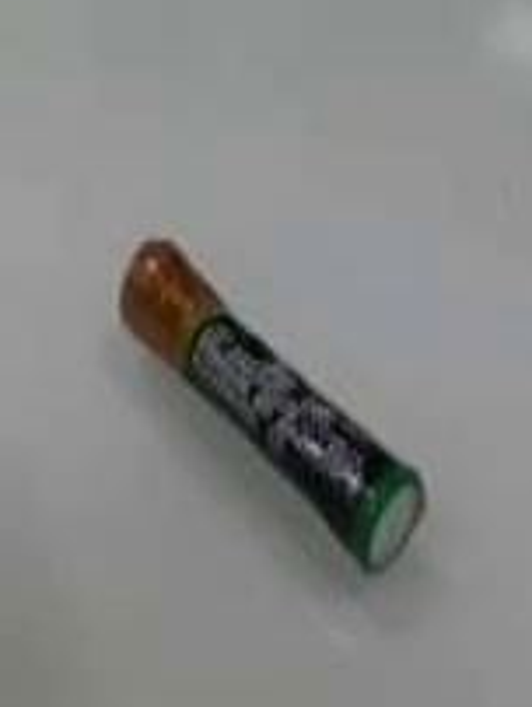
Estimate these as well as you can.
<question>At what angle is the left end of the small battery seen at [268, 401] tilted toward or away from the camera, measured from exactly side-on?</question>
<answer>38° away</answer>
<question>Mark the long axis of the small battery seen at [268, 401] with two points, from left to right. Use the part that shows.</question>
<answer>[128, 265] and [409, 537]</answer>
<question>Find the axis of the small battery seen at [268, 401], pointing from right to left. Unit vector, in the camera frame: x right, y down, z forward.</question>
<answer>[-0.64, -0.45, 0.62]</answer>
